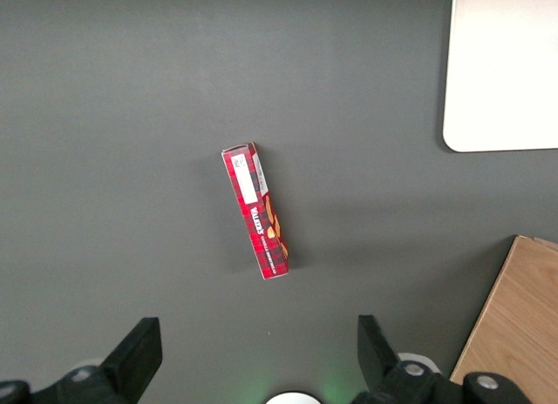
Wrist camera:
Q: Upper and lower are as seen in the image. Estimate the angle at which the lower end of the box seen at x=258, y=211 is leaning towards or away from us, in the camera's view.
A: 12 degrees away from us.
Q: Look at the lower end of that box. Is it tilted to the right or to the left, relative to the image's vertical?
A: To the right.
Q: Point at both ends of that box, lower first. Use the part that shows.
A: x=279, y=276 and x=238, y=146
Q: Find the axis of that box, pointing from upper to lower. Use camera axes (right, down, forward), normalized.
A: x=0.28, y=0.94, z=0.19
